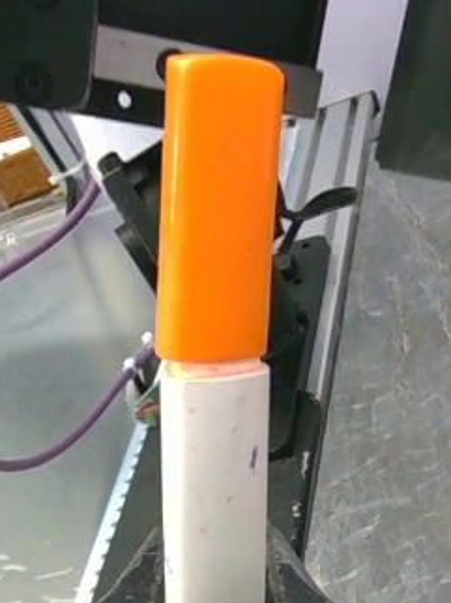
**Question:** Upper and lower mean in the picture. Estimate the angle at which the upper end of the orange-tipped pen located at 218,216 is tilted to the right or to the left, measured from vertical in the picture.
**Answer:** To the right by 4°.

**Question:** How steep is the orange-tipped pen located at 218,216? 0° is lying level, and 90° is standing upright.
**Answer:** 52°.

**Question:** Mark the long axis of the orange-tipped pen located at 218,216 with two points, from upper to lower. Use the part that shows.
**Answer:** 228,55 and 209,363

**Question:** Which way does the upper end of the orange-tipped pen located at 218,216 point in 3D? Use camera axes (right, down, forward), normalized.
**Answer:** (0.07, -0.98, -0.18)

